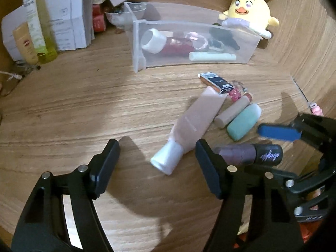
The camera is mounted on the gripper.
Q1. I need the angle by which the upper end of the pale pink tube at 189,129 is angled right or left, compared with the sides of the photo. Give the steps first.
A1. Ends: upper 218,88; lower 157,169
Result: 37° right

